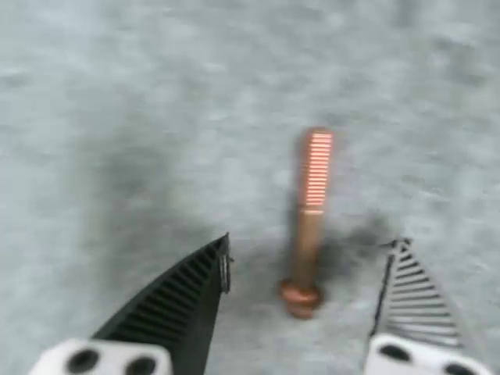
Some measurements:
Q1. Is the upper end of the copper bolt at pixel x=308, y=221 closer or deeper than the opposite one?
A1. Closer.

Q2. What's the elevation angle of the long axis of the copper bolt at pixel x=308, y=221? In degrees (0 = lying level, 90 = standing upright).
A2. 4 degrees.

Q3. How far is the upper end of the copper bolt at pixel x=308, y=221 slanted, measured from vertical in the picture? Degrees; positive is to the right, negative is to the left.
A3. 7

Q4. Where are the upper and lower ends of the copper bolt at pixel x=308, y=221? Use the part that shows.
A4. x=319, y=128 and x=298, y=317

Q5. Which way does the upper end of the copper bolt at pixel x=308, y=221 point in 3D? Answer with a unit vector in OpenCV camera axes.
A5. [0.06, -0.95, -0.30]

